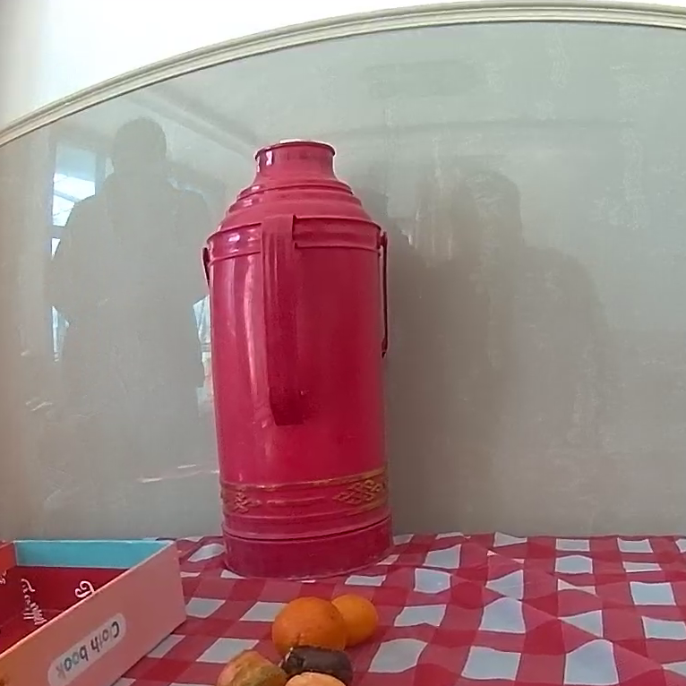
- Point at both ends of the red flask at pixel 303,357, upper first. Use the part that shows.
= 311,141 and 310,576
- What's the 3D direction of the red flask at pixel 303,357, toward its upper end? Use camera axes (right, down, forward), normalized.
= [-0.01, -1.00, -0.01]
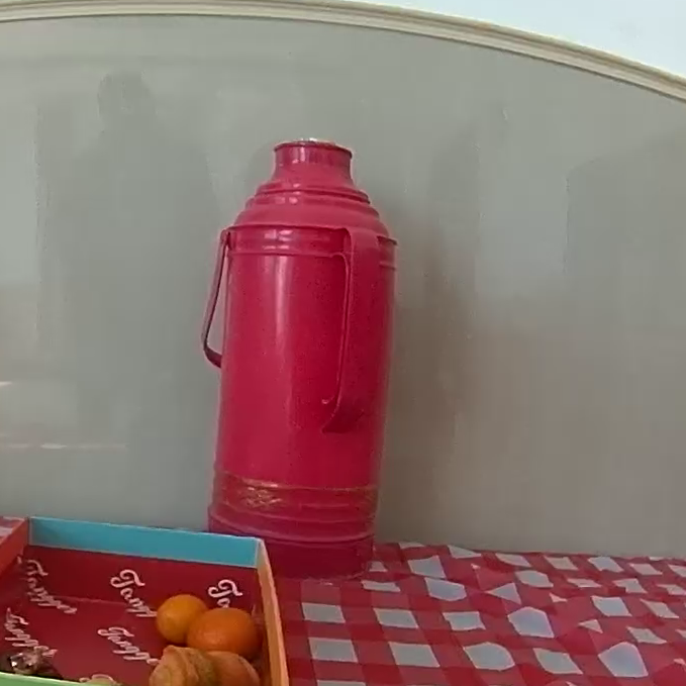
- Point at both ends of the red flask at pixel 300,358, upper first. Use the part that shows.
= 300,141 and 288,575
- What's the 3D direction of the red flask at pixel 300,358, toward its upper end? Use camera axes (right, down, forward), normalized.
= [0.04, -1.00, -0.03]
